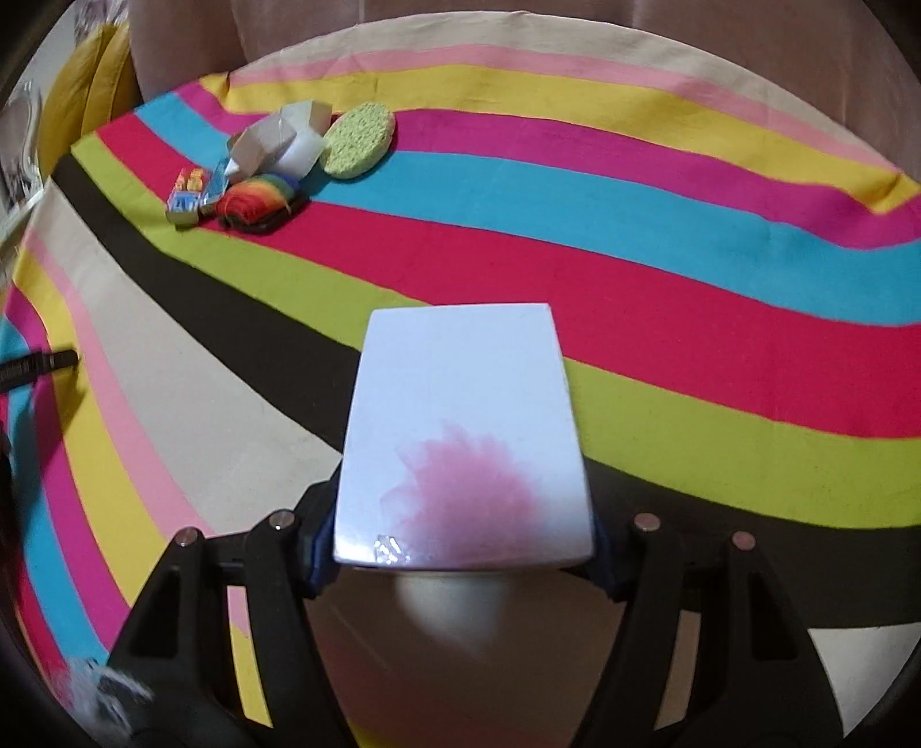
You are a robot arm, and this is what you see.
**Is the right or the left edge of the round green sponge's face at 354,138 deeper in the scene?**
left

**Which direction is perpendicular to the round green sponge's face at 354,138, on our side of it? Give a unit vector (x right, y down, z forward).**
x=-0.34, y=0.00, z=-0.94

